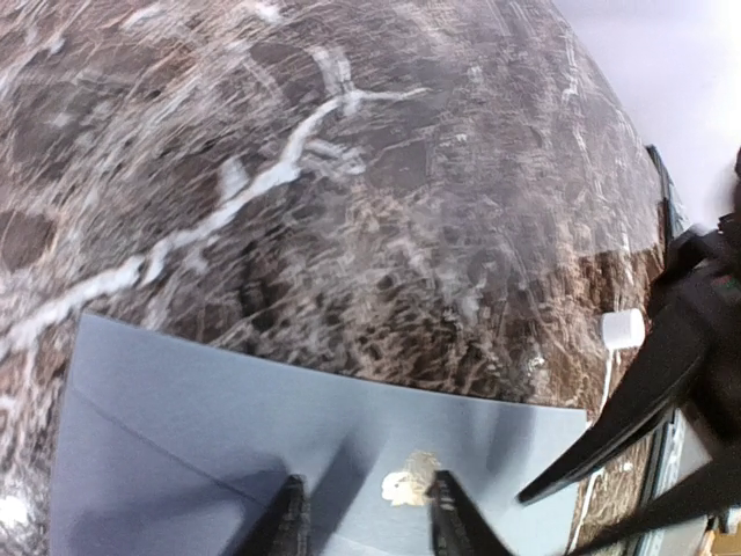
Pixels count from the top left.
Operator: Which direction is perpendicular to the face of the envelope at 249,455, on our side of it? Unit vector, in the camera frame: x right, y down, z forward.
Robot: x=0.55, y=-0.22, z=-0.81
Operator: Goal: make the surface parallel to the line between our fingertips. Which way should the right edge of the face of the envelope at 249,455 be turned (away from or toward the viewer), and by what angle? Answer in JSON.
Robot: {"turn": "toward", "degrees": 33}
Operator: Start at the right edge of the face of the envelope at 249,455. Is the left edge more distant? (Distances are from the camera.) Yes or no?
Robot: no
